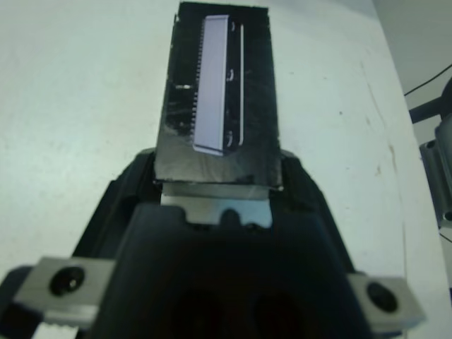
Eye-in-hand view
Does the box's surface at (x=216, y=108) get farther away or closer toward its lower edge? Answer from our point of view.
closer
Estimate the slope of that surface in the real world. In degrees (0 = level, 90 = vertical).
14 deg
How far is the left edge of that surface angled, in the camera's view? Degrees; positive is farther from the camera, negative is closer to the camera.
-2
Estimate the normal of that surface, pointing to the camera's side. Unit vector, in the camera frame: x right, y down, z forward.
x=0.07, y=-0.33, z=-0.94
